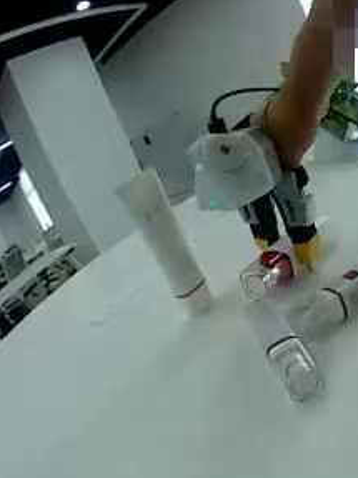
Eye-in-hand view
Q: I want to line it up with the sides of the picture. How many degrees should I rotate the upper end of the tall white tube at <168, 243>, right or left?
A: Turn it 27° right
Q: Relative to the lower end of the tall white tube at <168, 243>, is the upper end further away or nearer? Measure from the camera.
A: Nearer
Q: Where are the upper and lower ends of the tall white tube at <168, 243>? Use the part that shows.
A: <133, 174> and <203, 312>
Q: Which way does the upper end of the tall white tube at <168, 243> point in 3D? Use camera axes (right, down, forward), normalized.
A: [-0.44, -0.88, -0.17]
